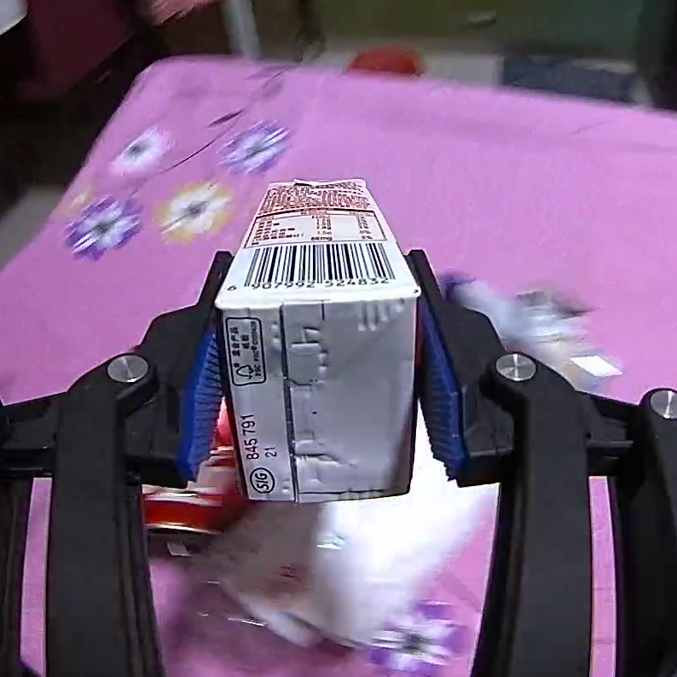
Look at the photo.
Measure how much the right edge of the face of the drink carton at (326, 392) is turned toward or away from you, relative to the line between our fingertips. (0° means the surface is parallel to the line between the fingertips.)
2 deg toward

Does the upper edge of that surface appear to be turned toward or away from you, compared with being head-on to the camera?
Toward

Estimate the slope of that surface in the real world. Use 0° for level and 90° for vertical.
55 deg

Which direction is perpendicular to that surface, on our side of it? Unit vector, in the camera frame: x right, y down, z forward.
x=0.01, y=0.43, z=-0.90

